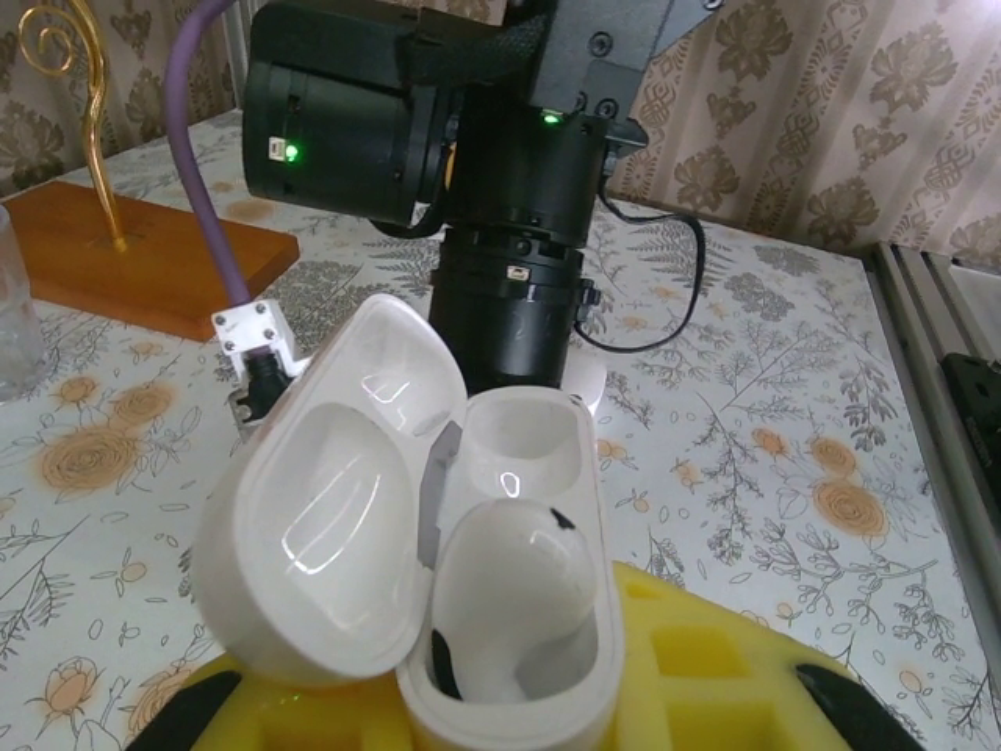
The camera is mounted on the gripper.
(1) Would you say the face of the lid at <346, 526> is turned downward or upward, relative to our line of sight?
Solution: Up
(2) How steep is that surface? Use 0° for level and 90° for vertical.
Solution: 40°
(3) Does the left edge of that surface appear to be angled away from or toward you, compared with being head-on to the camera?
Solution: Toward
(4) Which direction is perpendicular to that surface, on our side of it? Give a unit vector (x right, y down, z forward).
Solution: (0.72, -0.59, -0.37)
